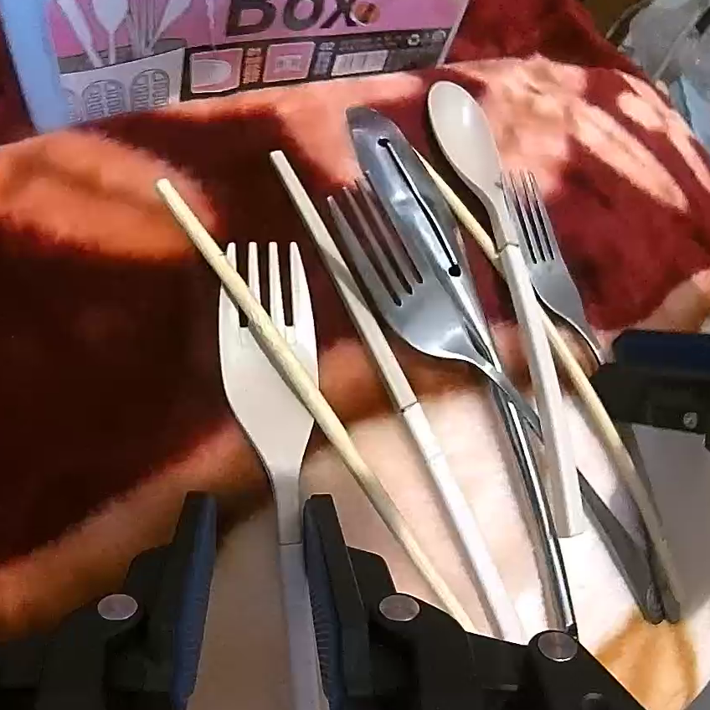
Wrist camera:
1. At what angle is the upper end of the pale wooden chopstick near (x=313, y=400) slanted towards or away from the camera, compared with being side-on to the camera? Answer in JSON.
{"direction": "away", "degrees": 2}
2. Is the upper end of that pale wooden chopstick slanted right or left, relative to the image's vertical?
Left
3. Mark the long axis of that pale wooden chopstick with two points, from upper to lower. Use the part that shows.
(x=159, y=179) and (x=461, y=623)
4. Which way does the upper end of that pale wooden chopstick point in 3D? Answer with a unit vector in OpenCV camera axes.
x=-0.57, y=-0.82, z=0.06
